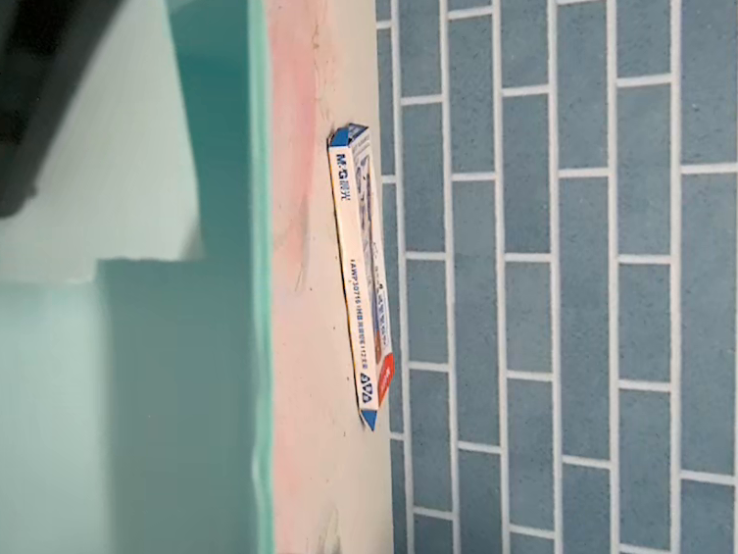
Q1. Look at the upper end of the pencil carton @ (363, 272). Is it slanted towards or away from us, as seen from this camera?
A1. towards

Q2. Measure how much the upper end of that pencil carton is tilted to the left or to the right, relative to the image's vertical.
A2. 6° left

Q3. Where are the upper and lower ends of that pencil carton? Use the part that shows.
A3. (348, 124) and (379, 427)

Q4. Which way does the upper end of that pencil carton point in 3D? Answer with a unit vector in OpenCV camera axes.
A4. x=-0.09, y=-0.92, z=-0.37

